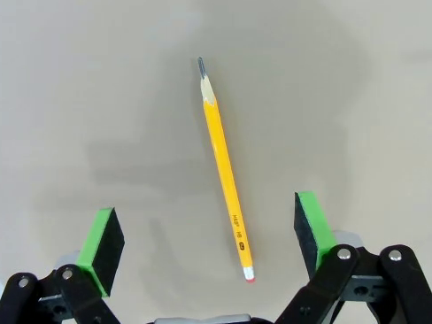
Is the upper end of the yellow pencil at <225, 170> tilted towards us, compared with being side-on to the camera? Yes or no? yes
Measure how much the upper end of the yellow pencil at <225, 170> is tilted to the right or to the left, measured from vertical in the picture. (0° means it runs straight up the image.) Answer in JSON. {"direction": "left", "degrees": 13}
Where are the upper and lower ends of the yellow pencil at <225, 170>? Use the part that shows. <198, 58> and <251, 282>
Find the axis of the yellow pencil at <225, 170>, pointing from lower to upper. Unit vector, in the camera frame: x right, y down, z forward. x=-0.22, y=-0.88, z=-0.42
